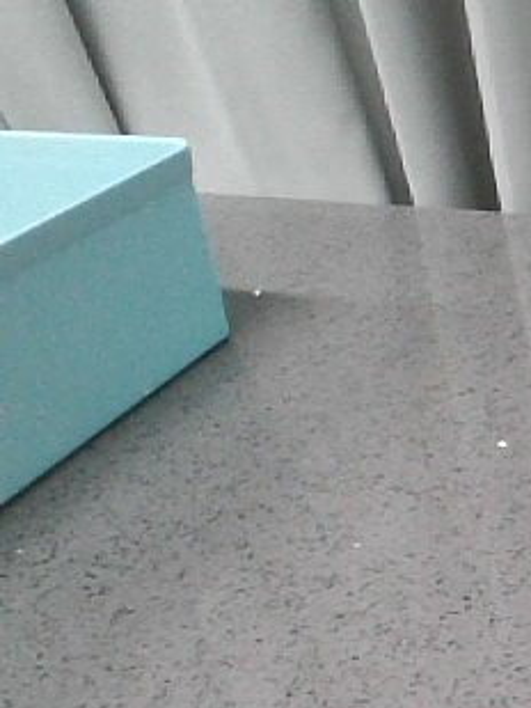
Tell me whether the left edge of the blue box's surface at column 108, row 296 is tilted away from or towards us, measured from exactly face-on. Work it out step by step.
Normal (right, down, forward): (0.82, 0.14, -0.56)
Result: Towards us
